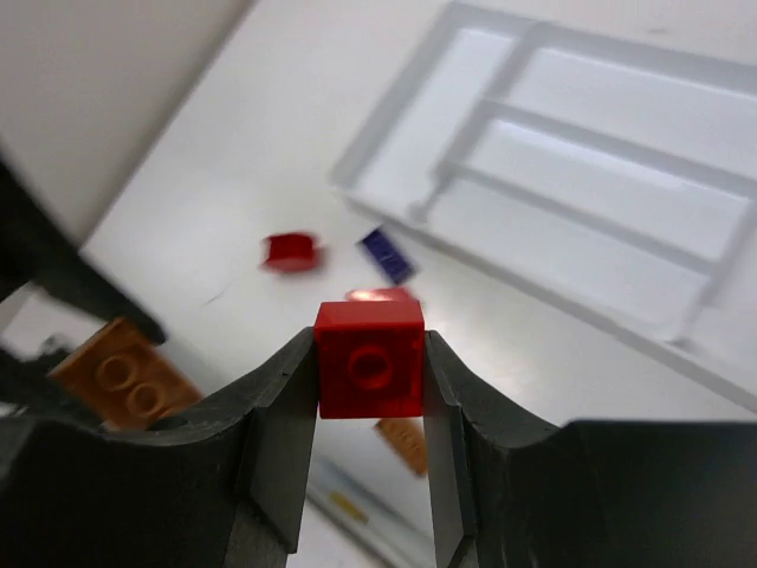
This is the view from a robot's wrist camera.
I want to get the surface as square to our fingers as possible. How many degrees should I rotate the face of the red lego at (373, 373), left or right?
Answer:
Turn it 1° left.
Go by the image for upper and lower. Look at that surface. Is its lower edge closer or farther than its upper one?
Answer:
Farther.
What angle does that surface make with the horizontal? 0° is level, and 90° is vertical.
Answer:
43°.
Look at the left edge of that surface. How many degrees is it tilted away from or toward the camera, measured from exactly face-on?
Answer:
2° away.
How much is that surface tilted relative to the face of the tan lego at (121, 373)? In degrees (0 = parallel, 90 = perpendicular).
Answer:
52°.
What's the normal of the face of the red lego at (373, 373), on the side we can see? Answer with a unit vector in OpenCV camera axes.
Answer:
x=-0.02, y=0.35, z=-0.94
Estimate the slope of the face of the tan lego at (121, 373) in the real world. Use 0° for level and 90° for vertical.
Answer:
65°.
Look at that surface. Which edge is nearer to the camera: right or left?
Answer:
Left.
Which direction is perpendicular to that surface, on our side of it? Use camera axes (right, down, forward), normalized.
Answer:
x=0.69, y=-0.11, z=-0.71
